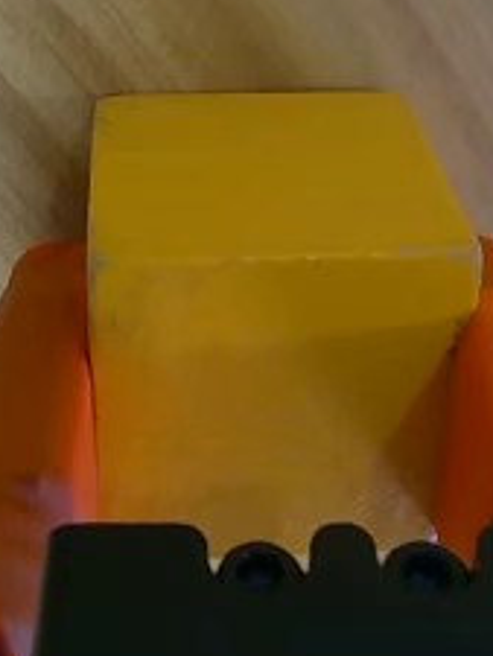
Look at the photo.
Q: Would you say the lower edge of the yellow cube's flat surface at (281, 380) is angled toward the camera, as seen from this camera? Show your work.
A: Normal (right, down, forward): (0.11, 0.59, -0.80)
Result: no
